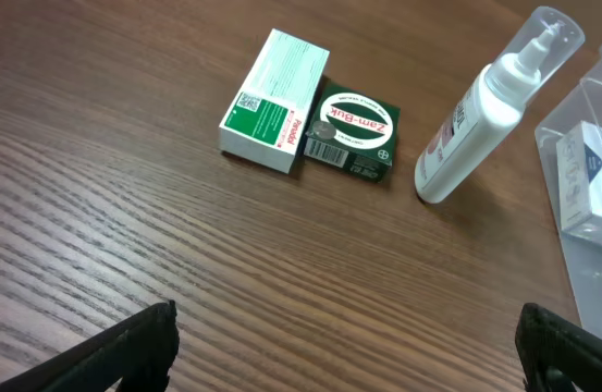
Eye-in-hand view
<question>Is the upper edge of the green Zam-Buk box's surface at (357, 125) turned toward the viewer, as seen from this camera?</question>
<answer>no</answer>
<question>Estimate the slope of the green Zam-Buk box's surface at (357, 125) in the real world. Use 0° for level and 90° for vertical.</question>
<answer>4°</answer>
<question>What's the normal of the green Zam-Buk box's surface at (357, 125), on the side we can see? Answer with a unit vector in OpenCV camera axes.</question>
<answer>x=0.12, y=-0.52, z=-0.85</answer>
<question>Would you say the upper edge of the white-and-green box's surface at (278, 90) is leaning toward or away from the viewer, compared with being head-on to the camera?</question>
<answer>away</answer>
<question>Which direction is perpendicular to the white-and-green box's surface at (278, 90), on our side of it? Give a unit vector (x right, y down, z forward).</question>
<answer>x=0.18, y=-0.52, z=-0.84</answer>
